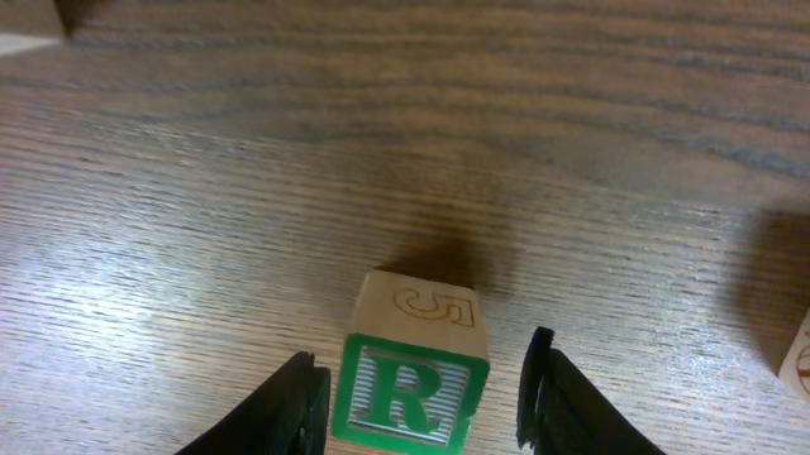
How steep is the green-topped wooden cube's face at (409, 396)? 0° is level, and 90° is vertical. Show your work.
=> Normal (right, down, forward): (-0.06, 0.30, -0.95)
Up: (-0.07, 0.34, -0.94)
Result: 2 degrees
